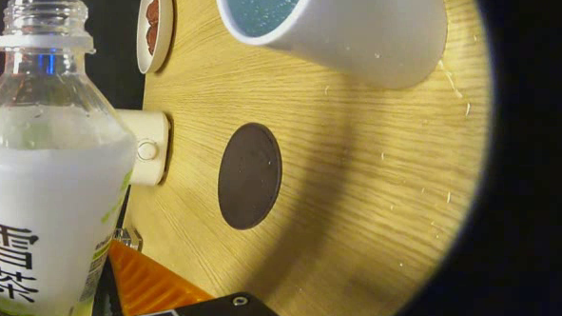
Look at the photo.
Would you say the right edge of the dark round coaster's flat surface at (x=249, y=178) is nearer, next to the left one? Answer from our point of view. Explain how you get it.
Normal (right, down, forward): (-0.79, -0.05, -0.61)
Result: yes
